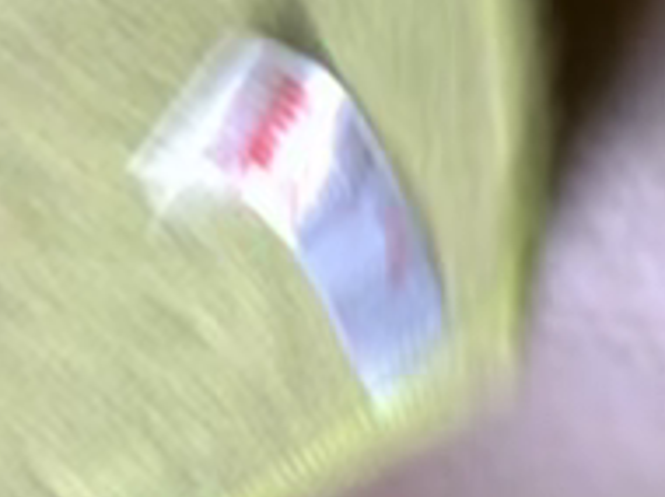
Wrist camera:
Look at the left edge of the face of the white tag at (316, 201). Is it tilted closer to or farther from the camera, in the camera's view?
farther from the camera
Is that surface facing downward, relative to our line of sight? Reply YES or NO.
YES
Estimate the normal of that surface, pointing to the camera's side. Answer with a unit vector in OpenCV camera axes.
(-0.44, 0.54, -0.72)
